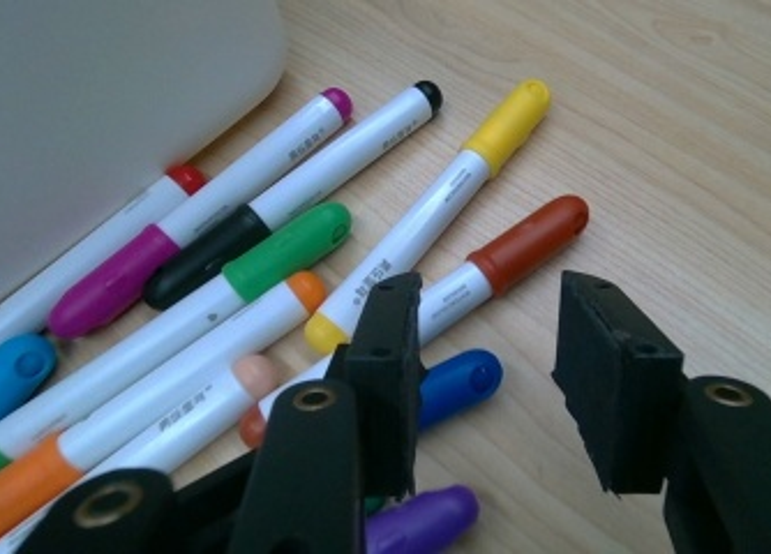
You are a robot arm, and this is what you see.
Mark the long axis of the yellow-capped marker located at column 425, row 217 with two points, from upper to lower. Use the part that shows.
column 545, row 86 and column 309, row 344
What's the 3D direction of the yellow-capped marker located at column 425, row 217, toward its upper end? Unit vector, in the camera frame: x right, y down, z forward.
x=0.65, y=-0.72, z=0.24
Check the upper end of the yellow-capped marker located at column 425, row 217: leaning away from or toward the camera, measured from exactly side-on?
away
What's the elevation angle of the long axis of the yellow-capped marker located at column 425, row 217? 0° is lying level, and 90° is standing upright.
0 degrees
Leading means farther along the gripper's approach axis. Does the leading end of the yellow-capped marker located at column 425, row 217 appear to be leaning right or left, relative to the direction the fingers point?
right
